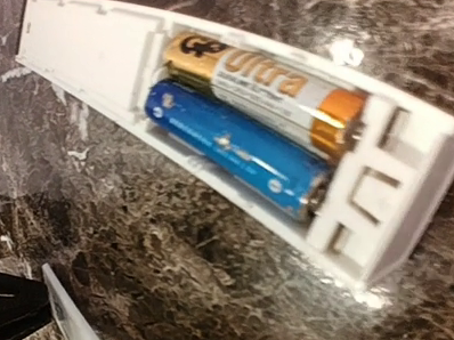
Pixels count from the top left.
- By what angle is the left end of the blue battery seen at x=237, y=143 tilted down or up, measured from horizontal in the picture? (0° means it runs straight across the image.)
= 32° up.
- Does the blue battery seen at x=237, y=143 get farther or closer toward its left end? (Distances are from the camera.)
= Farther.
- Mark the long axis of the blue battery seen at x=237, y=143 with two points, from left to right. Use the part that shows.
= x=149, y=91 and x=322, y=199
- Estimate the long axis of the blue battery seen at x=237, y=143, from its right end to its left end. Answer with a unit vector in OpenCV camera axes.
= x=-0.68, y=-0.48, z=0.55
